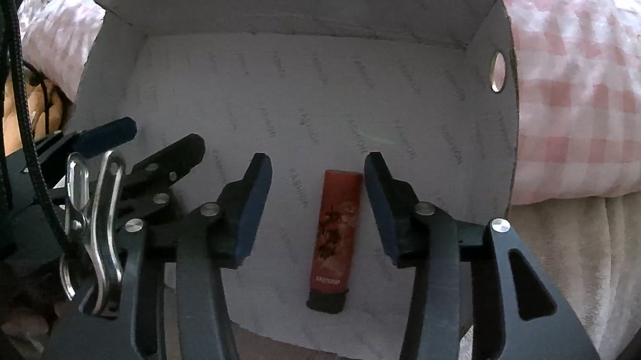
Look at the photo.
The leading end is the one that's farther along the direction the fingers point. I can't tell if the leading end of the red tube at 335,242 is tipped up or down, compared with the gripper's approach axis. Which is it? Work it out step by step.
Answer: Ends: upper 343,171; lower 324,312
Axis, lower to upper (right, down, forward): (0.11, -0.99, -0.04)
Fingers: (-0.01, -0.56, 0.83)
Result: up
